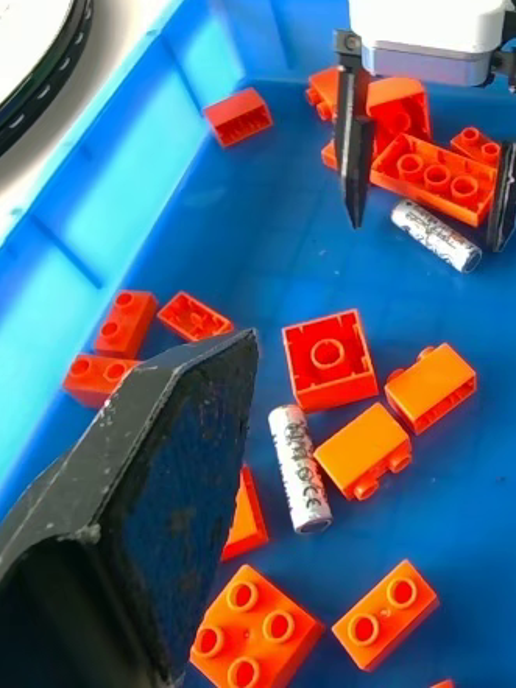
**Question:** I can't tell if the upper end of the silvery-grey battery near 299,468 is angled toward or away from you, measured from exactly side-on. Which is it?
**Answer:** Away from me

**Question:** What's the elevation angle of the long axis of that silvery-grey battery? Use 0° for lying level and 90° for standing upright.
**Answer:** 1 degree

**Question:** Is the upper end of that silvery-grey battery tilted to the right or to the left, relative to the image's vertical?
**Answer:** To the left

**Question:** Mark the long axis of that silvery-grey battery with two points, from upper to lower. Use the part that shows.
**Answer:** 283,405 and 315,532

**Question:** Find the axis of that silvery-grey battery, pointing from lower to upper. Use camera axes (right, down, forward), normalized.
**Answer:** x=-0.19, y=-0.80, z=0.57

